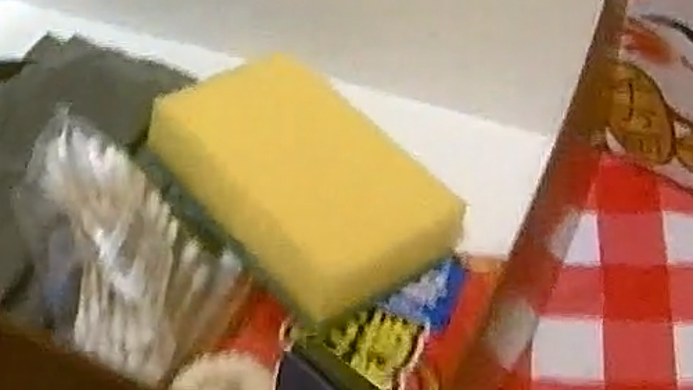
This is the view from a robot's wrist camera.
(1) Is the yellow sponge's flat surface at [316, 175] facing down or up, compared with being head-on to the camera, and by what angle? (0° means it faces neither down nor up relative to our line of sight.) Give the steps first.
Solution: Normal (right, down, forward): [0.16, -0.69, -0.71]
Result: Up by 45°
